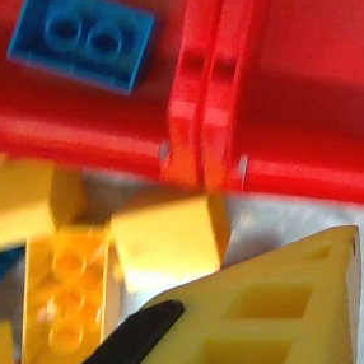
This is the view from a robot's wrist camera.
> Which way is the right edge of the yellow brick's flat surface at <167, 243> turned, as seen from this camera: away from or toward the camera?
toward the camera
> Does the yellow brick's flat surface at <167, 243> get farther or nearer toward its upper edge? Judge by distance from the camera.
nearer
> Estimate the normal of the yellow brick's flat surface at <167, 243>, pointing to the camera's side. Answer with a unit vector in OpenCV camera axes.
x=-0.20, y=0.31, z=-0.93
